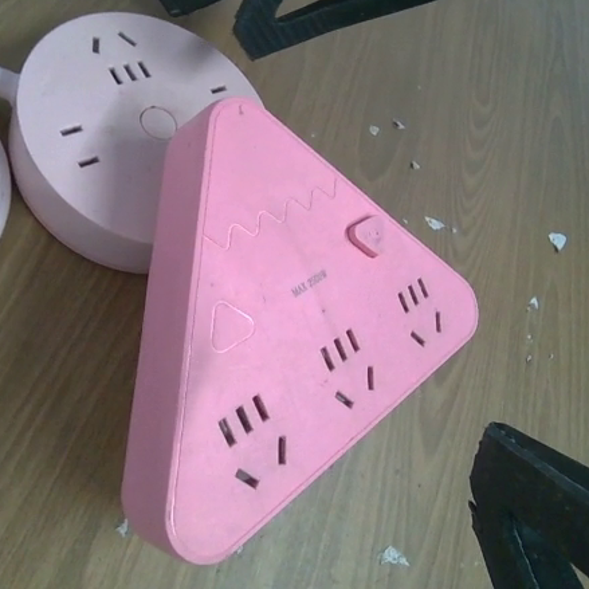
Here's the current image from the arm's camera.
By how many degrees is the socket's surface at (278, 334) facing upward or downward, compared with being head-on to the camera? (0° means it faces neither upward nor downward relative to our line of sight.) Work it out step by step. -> Normal (right, down, forward): (0.62, -0.16, -0.77)
Result: Upward by 7°.
